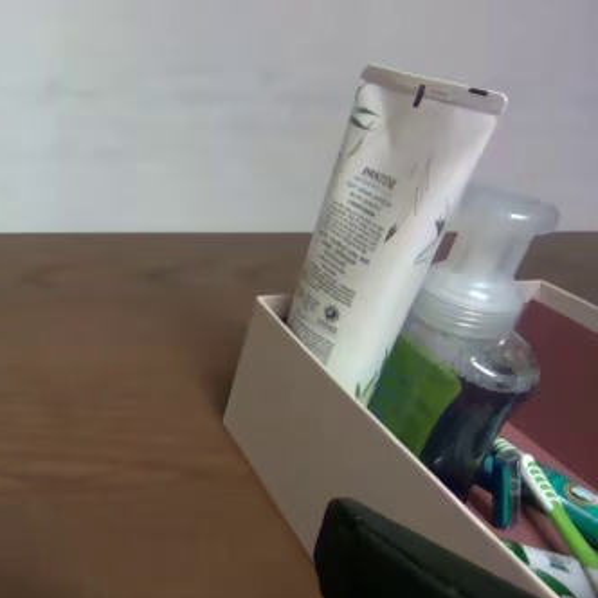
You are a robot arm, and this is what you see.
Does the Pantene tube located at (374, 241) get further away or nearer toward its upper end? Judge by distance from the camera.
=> Nearer
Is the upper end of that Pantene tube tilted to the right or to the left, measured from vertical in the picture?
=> Right
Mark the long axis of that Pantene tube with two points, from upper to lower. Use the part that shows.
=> (435, 72) and (321, 389)
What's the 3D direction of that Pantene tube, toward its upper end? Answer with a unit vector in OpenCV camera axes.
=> x=0.26, y=-0.92, z=-0.31
